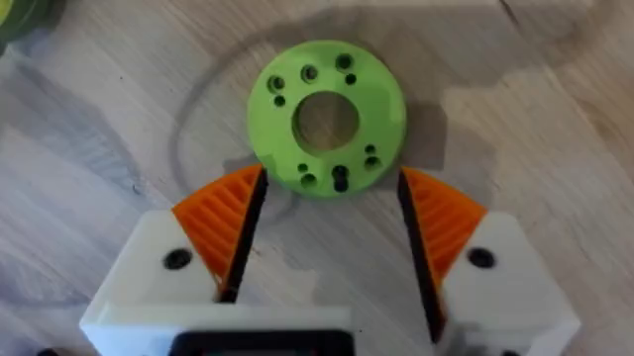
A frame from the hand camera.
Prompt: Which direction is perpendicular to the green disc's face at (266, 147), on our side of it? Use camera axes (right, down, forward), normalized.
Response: [-0.07, 0.33, -0.94]

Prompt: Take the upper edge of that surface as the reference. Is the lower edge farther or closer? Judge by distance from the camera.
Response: Farther

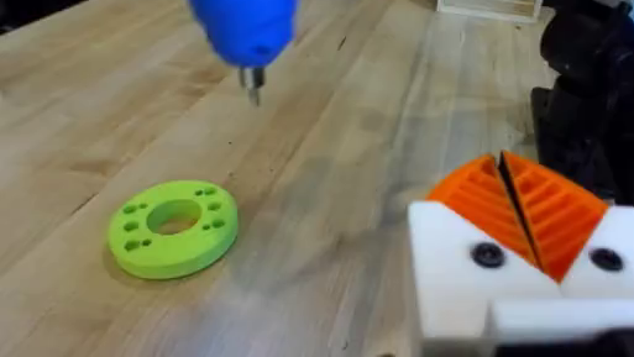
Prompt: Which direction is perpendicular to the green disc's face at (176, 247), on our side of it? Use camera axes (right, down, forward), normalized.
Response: [-0.01, -0.76, -0.66]

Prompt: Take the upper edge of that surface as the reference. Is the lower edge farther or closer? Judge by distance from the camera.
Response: Closer

